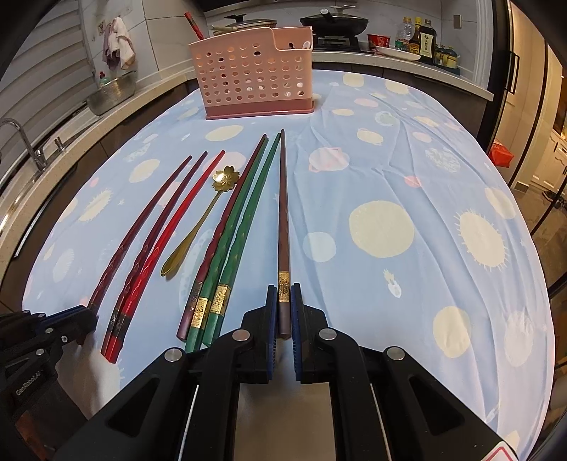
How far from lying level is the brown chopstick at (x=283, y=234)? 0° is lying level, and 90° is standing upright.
1 degree
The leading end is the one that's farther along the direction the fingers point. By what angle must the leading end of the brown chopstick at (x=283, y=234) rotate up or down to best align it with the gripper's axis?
Turn it 37 degrees down
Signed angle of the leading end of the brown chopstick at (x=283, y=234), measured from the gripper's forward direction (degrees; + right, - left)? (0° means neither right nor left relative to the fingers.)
-1
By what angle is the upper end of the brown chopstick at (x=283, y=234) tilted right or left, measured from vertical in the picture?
1 degree left
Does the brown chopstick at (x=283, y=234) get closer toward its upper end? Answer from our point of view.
No
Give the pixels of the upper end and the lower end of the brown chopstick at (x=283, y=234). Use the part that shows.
(x=282, y=129) and (x=284, y=339)
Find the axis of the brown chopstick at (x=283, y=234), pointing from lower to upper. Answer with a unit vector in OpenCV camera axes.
(-0.01, -0.76, 0.65)
